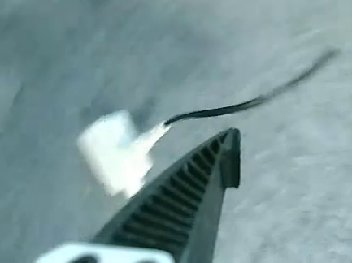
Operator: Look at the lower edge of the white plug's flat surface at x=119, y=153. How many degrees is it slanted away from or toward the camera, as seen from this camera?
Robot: toward the camera by 4 degrees
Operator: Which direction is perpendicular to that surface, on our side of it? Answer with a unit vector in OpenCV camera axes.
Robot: [-0.03, -0.12, -0.99]
